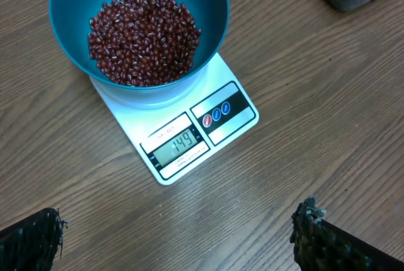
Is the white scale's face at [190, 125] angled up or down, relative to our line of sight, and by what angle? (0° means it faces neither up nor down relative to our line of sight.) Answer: 6° up
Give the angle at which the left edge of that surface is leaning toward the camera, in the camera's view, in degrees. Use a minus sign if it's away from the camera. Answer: 10
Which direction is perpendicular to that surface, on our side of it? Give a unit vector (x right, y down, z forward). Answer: [0.22, -0.06, -0.97]
